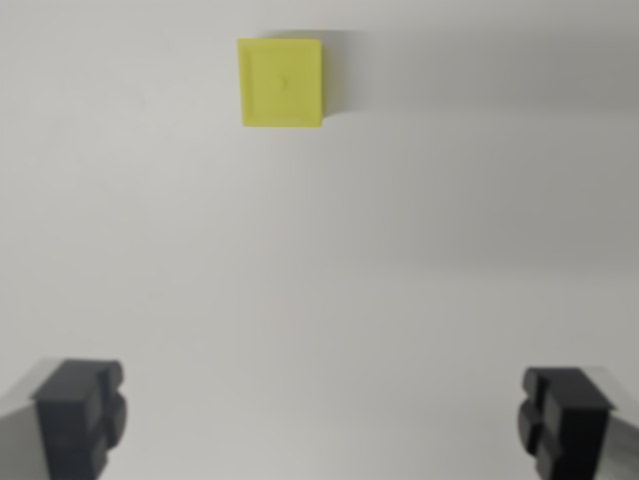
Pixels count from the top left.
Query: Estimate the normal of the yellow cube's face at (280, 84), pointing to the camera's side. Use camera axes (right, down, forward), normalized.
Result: (0.03, 0.34, -0.94)
